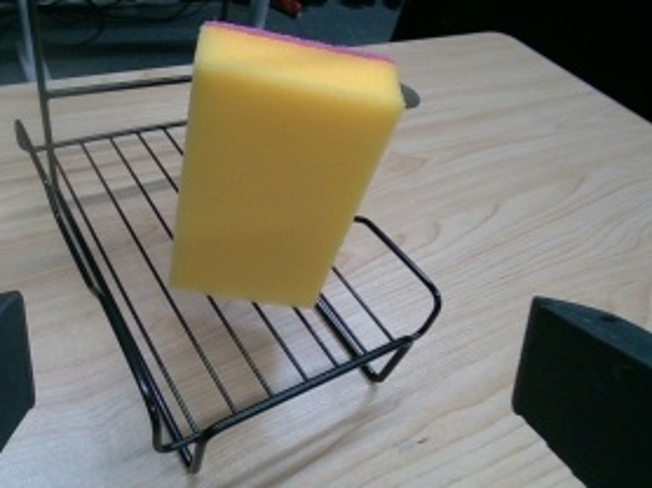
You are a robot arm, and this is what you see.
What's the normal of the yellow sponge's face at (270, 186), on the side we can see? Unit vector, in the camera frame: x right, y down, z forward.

[0.11, 0.68, -0.72]

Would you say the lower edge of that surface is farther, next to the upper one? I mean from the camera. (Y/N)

Y

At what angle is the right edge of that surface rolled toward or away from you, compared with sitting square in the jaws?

2° toward.

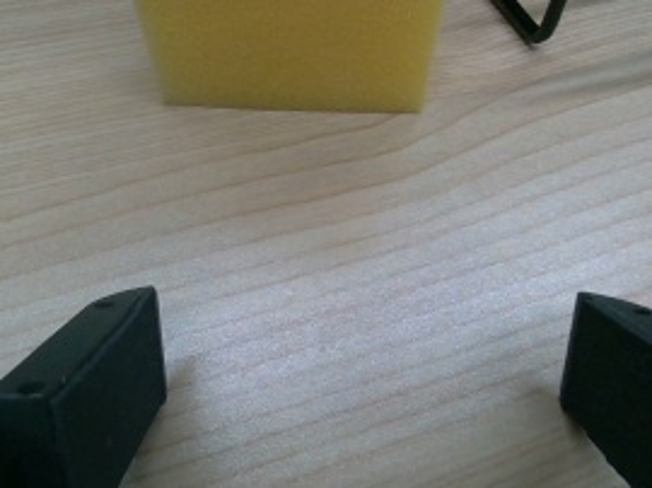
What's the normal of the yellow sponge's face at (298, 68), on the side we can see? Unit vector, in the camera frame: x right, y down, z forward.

[-0.03, 0.83, -0.56]

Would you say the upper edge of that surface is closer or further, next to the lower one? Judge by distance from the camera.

Closer.

